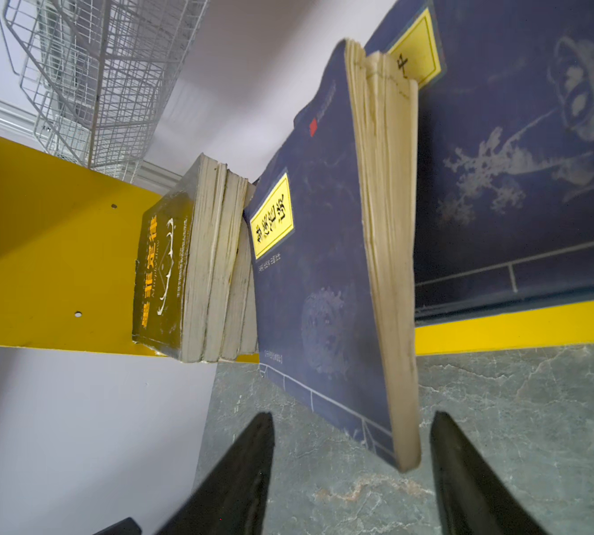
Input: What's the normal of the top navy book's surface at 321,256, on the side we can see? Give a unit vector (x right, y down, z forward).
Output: x=-0.94, y=0.04, z=-0.33
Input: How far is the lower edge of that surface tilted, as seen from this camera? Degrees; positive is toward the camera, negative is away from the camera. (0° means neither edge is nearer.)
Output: -3
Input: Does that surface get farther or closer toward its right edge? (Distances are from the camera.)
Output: Closer.
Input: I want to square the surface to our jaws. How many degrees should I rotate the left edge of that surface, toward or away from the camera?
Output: Turn it 61° toward the camera.
